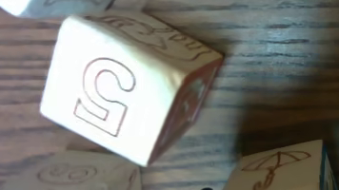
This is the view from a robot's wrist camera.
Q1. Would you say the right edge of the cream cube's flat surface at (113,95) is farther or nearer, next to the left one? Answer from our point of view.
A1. nearer

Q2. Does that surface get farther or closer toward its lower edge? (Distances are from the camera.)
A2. farther

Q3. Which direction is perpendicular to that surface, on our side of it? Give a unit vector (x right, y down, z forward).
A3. [-0.48, 0.29, -0.83]

